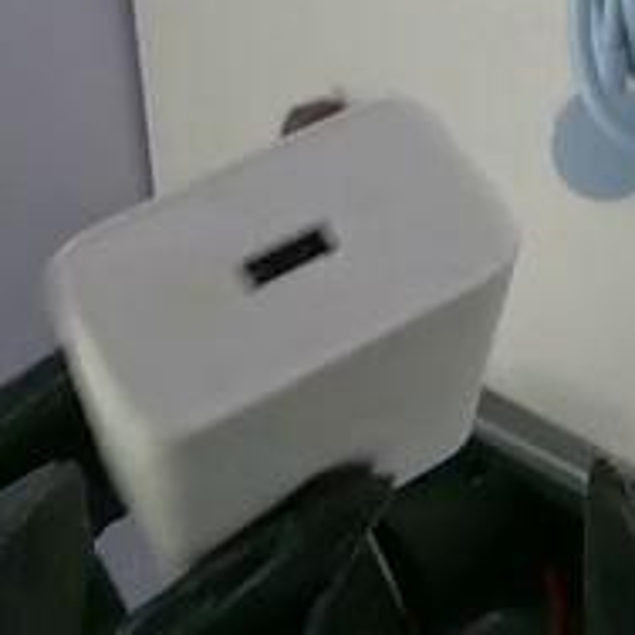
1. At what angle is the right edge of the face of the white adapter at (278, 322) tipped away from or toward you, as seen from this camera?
2 degrees toward me.
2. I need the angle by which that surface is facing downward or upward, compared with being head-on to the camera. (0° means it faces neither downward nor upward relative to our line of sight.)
26 degrees upward.
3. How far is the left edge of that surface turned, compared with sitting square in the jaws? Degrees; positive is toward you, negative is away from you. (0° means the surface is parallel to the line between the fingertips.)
3
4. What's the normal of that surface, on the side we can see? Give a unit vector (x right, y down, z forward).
[0.00, -0.44, -0.90]
